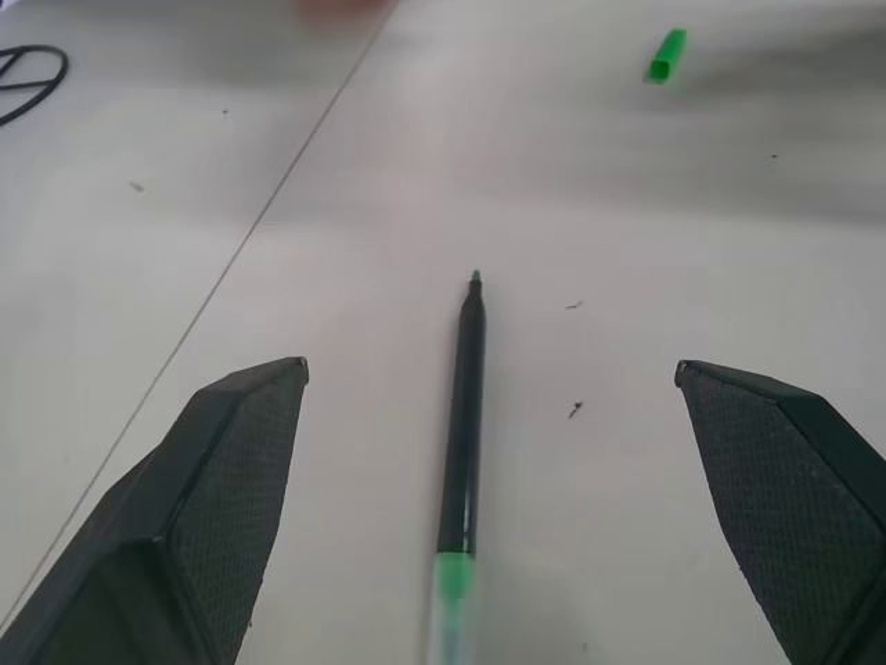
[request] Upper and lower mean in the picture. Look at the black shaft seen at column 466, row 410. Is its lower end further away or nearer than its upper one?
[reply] nearer
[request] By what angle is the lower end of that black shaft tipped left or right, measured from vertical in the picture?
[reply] left by 4°
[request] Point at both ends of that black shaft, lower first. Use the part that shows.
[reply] column 456, row 553 and column 475, row 276
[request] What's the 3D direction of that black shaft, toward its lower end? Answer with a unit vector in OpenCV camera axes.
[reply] [-0.09, 0.80, -0.59]
